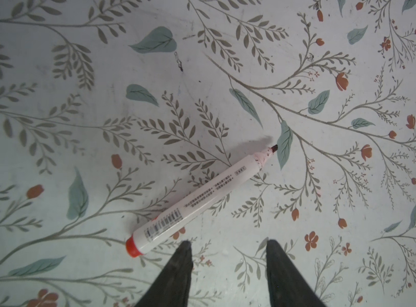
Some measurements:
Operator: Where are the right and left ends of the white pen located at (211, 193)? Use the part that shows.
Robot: (278, 146) and (126, 251)
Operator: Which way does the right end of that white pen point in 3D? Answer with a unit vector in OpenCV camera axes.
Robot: [0.85, -0.51, 0.10]
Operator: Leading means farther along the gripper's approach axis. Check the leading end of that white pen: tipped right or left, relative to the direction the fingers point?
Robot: Right.
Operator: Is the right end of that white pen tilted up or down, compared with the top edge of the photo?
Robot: Up.
